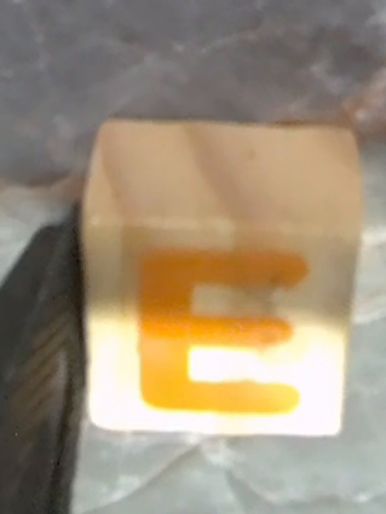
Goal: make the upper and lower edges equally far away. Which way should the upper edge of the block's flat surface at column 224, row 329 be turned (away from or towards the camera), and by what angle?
Turn it away from the camera by 45°.

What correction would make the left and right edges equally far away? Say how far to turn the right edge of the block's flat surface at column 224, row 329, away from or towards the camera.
Turn it away from the camera by 2°.

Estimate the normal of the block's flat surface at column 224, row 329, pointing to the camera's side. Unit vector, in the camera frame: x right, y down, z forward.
[-0.05, 0.67, -0.74]

